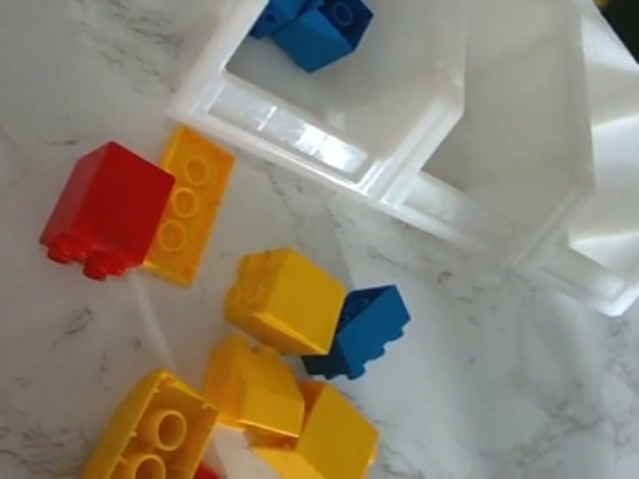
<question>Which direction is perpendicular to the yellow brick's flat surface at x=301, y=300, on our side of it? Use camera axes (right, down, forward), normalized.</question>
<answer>(0.64, -0.13, -0.76)</answer>
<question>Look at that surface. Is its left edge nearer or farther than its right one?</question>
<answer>Nearer.</answer>
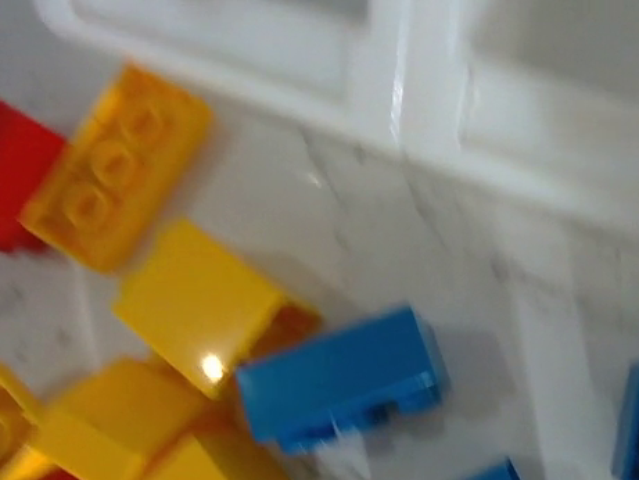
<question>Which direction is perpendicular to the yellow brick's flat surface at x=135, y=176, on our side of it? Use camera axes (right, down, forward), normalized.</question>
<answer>(-0.33, -0.26, -0.91)</answer>
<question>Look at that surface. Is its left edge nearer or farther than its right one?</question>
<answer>Farther.</answer>
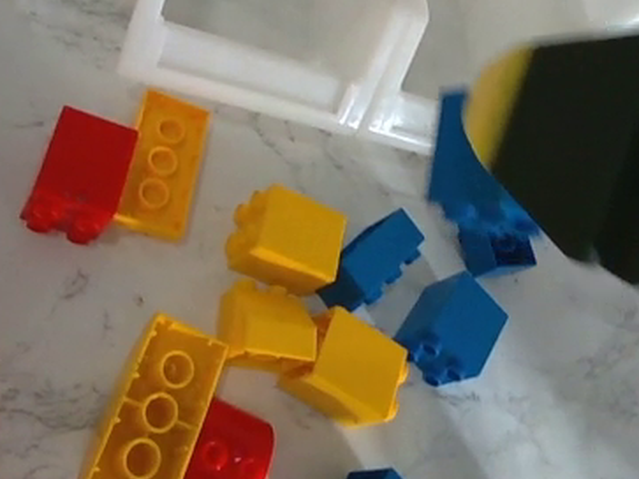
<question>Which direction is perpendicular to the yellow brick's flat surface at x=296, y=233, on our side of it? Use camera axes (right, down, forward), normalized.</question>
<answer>(0.48, -0.27, -0.83)</answer>
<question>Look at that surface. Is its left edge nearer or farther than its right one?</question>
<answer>Nearer.</answer>
